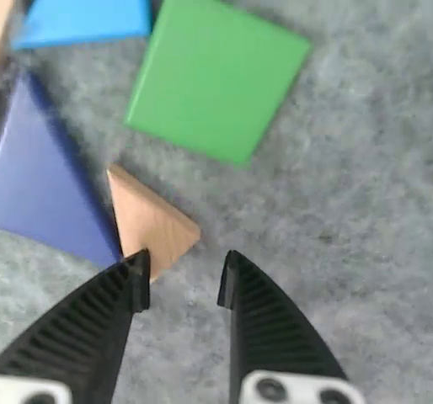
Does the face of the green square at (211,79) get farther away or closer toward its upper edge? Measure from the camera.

Closer

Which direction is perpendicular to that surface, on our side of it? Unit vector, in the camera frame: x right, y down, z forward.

(0.07, 0.49, -0.87)

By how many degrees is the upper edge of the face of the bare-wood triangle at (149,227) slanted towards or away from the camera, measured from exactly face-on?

Towards by 30°

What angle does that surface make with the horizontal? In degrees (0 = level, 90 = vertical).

1°

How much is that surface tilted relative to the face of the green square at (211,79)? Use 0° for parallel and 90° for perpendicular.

3°

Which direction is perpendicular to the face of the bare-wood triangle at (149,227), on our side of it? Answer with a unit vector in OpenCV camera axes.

(0.06, 0.44, -0.89)

